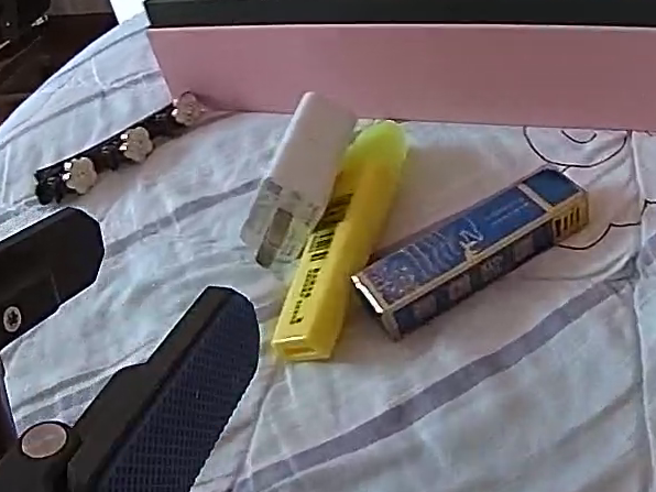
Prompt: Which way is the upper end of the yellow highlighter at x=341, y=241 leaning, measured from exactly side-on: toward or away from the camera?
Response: away

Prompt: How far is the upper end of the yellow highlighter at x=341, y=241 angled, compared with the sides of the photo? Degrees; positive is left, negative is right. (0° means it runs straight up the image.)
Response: -22

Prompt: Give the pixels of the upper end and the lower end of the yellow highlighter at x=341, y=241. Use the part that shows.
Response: x=391, y=120 and x=295, y=363

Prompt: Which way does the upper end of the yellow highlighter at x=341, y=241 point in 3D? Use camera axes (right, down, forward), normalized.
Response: [0.32, -0.76, 0.56]

